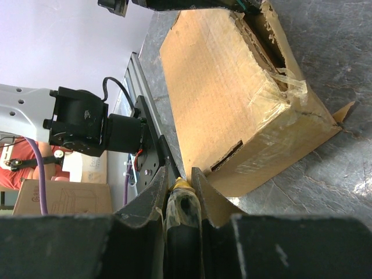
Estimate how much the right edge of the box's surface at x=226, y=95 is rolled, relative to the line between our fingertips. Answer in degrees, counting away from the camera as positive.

-60

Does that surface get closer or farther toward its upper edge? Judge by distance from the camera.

farther

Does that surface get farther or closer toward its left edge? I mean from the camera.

farther

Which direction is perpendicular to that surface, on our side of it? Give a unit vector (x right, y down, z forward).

(-0.87, -0.14, -0.48)

